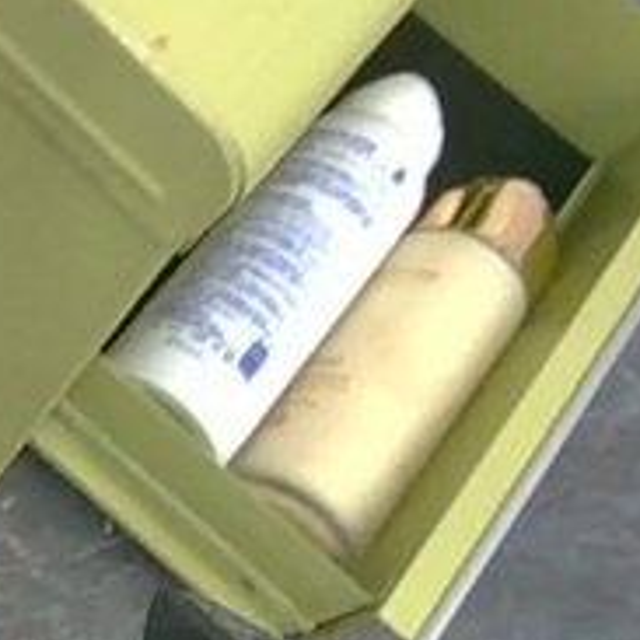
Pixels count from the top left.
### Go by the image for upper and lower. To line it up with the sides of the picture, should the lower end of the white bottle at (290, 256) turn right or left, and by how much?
Turn it right by 39°

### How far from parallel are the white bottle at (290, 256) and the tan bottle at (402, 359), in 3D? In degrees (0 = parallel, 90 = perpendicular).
1°

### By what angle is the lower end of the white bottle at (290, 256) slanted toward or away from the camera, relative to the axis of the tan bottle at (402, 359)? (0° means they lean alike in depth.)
Toward the camera by 1°

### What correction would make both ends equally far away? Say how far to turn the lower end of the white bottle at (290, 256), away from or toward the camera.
Turn it away from the camera by 43°

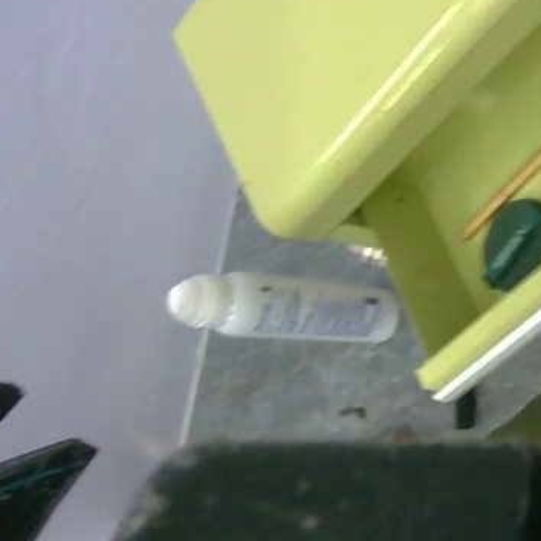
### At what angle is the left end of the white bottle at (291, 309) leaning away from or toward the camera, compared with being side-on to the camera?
Toward the camera by 30°

